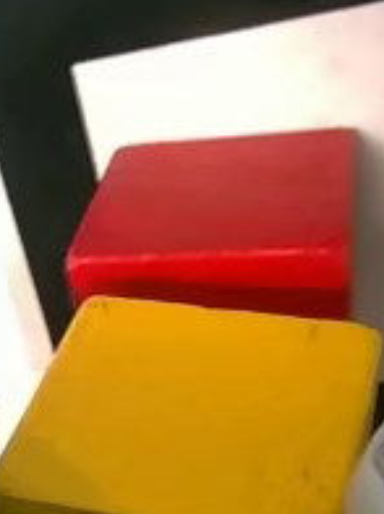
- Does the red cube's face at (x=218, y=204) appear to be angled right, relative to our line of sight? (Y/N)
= N
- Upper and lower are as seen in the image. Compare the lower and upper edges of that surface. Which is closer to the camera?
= Lower.
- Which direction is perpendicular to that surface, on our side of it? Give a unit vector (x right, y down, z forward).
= [-0.09, -0.89, -0.45]
